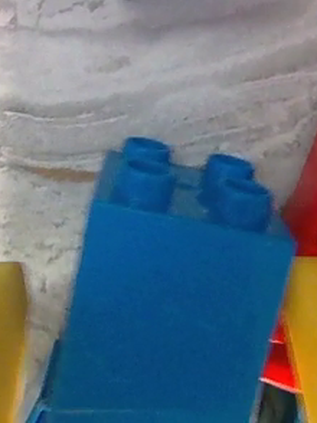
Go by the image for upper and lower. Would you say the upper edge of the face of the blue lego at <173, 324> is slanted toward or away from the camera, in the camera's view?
toward
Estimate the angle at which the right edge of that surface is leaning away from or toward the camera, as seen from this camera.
4° away
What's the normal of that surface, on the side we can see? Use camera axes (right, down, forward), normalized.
[0.03, 0.31, -0.95]
